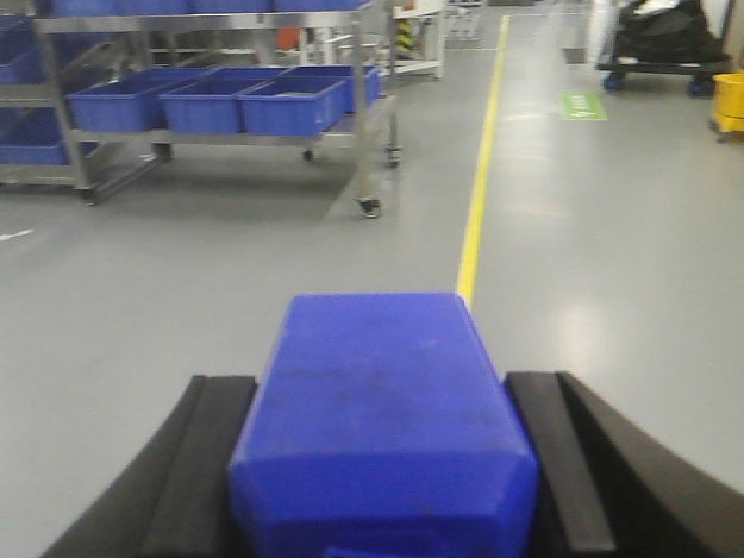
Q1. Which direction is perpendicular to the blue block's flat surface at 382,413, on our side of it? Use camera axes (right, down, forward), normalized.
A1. x=-0.04, y=-0.90, z=-0.44

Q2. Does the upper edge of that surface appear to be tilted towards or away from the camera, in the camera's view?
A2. Away from the camera

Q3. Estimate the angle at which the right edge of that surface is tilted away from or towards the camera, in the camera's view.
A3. Towards the camera by 3°

